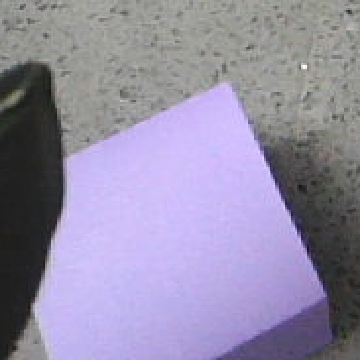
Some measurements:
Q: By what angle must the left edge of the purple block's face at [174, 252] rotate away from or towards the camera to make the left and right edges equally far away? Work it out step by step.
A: Normal (right, down, forward): x=-0.15, y=-0.28, z=-0.95
Result: turn it towards the camera by 9 degrees
